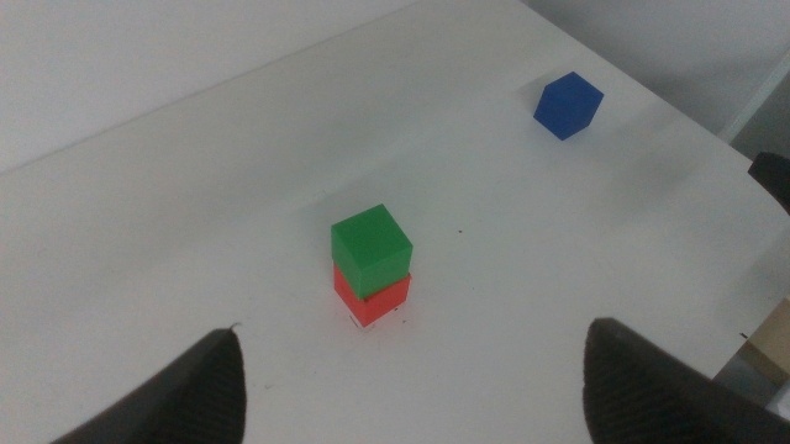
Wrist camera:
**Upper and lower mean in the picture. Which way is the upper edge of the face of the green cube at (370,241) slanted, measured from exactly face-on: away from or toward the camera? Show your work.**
Normal (right, down, forward): [0.10, -0.54, -0.84]
Result: Away

